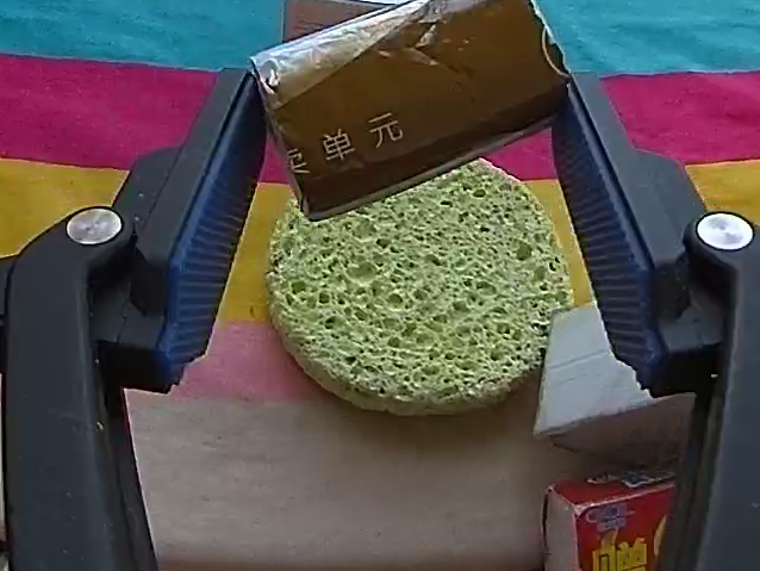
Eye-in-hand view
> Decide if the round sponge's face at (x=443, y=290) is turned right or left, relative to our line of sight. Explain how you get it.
Normal (right, down, forward): (0.12, -0.42, -0.90)
Result: Right.
